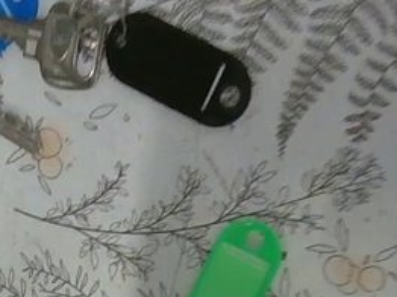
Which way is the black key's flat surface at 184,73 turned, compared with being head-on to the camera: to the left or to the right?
Left
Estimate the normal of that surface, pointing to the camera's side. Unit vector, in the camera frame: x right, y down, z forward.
x=-0.21, y=-0.07, z=-0.98
